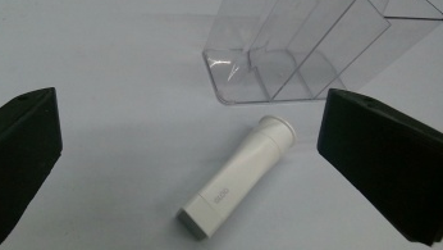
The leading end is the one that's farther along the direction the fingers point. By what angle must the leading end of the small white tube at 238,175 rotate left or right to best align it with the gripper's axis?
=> turn it left by 47 degrees
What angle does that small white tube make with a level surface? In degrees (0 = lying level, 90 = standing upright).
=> 1 degree
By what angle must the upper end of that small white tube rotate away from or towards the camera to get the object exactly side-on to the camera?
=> turn it towards the camera by 33 degrees
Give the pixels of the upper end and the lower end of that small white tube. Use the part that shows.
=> 286,121 and 189,230
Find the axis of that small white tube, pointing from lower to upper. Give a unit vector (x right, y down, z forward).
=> [0.60, -0.55, 0.58]
